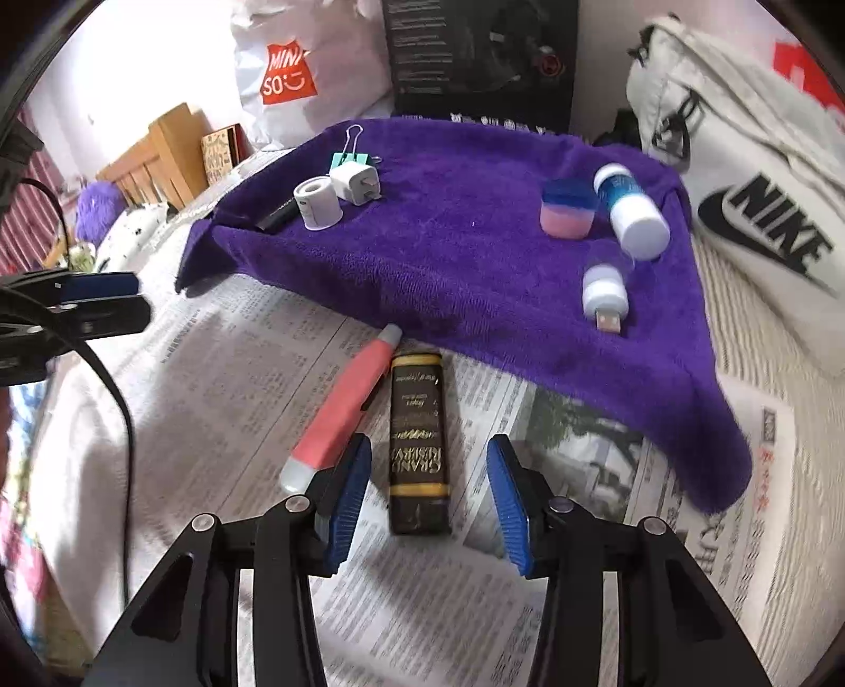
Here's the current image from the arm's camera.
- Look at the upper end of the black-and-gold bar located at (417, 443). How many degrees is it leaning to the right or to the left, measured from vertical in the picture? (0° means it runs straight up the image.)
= 1° to the left
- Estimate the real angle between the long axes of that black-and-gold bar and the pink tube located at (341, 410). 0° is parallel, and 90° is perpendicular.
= 29°
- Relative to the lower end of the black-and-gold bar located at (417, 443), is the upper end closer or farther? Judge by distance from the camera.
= Farther
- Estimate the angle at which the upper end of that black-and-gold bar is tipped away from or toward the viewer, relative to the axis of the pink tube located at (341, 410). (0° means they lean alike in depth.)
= 5° away from the viewer
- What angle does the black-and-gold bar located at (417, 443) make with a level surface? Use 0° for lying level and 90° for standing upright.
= 0°
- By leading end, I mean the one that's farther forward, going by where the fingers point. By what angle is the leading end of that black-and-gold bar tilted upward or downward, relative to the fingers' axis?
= 42° upward
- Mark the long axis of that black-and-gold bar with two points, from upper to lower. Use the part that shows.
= (415, 351) and (419, 535)
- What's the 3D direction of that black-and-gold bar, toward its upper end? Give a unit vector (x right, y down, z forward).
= (-0.02, -0.81, 0.58)
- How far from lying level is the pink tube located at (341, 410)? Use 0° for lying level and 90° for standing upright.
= 0°
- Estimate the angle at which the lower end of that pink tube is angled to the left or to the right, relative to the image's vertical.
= 33° to the left
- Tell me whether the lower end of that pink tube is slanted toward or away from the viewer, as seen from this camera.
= Toward the viewer
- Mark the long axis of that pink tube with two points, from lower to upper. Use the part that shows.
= (288, 494) and (397, 326)
